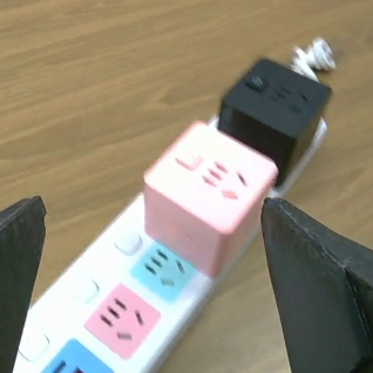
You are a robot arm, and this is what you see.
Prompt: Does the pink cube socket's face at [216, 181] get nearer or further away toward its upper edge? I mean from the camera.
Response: further away

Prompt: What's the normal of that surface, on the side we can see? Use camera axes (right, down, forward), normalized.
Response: [0.06, -0.55, -0.83]

